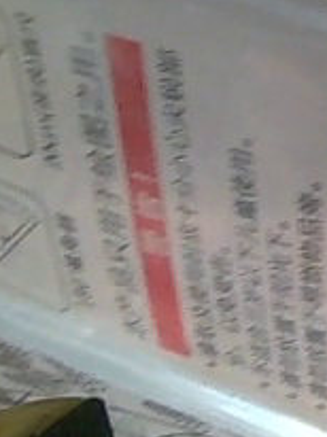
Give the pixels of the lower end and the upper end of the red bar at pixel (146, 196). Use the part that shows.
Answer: (171, 359) and (121, 35)
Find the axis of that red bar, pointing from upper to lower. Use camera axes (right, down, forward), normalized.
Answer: [0.13, 0.85, 0.51]
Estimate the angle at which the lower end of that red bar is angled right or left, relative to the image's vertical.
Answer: Right by 9 deg.
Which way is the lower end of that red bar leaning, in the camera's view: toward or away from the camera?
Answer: Away from the camera.
